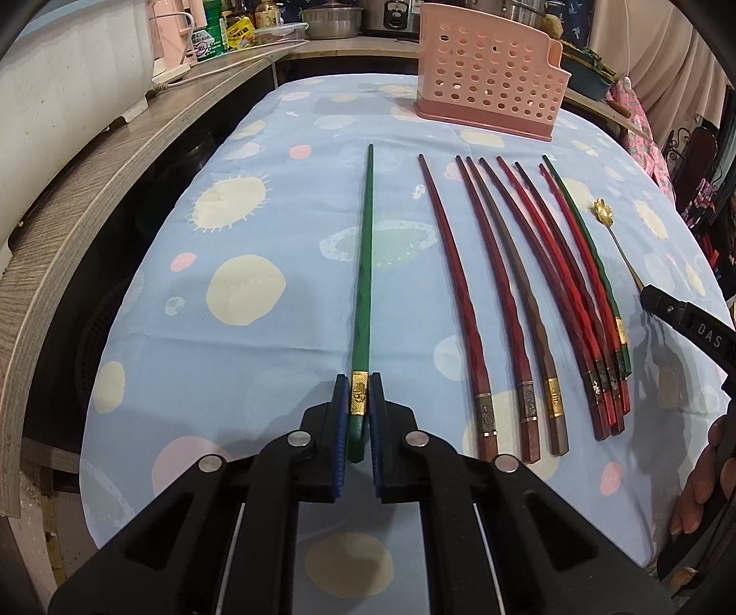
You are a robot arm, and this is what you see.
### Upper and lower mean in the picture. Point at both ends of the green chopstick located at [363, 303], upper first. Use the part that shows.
[370, 144] and [355, 462]

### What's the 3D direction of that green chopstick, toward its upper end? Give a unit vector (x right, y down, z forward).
(0.03, -0.85, 0.52)

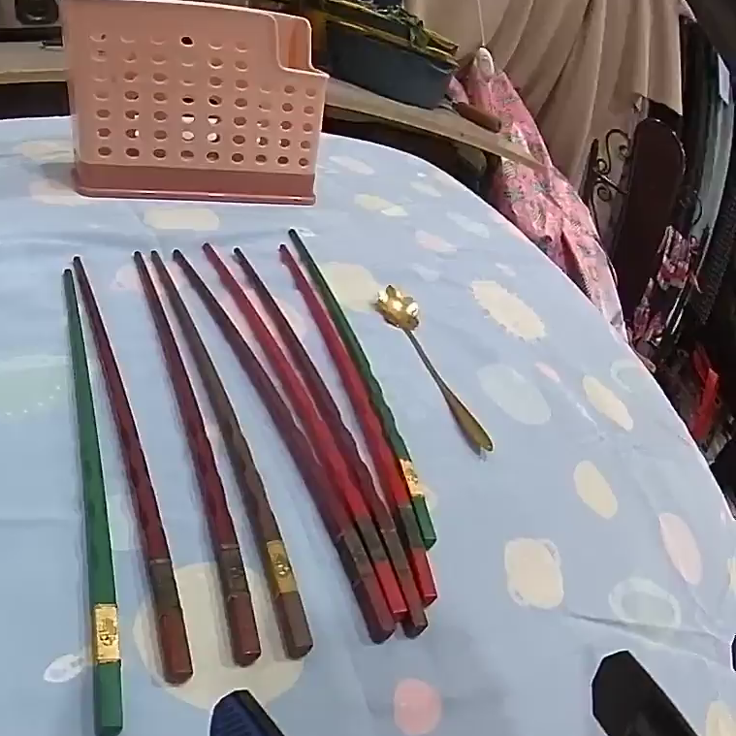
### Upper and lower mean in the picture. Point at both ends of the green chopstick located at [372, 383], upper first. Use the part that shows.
[289, 230] and [433, 546]

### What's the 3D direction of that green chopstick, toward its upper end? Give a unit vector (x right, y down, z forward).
(-0.30, -0.62, 0.72)

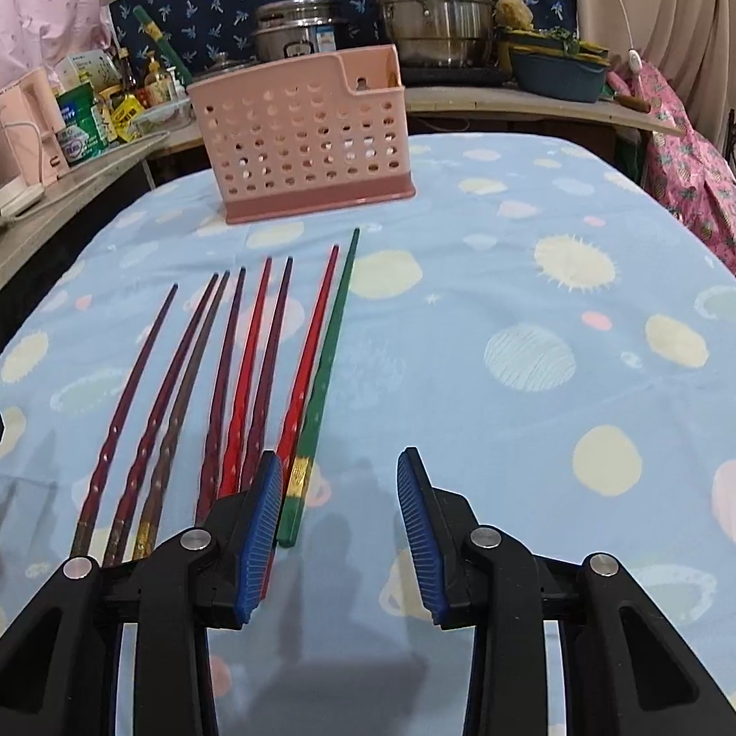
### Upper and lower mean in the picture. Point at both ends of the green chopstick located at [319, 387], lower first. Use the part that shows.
[284, 547] and [357, 228]

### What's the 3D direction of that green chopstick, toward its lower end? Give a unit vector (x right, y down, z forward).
(-0.10, 0.73, -0.68)

